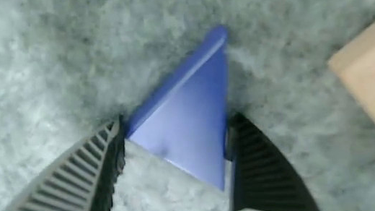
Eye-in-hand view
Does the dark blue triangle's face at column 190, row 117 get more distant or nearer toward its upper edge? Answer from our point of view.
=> Nearer.
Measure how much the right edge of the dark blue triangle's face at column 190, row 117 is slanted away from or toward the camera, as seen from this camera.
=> Away by 6°.
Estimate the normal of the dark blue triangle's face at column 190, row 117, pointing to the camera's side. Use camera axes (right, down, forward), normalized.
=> [0.09, 0.51, -0.85]
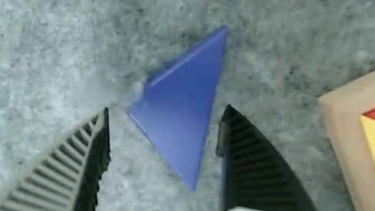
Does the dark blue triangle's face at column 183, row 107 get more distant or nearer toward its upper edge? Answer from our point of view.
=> Nearer.
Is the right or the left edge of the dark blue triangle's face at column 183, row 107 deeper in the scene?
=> Right.
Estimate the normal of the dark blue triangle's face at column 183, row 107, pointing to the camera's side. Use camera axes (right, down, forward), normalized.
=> [0.15, 0.34, -0.93]
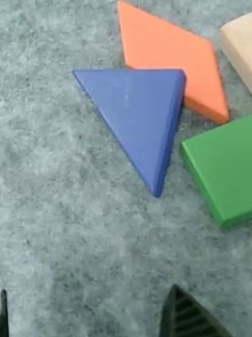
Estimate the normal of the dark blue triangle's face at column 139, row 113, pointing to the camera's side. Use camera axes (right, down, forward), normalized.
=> [-0.21, -0.32, -0.92]
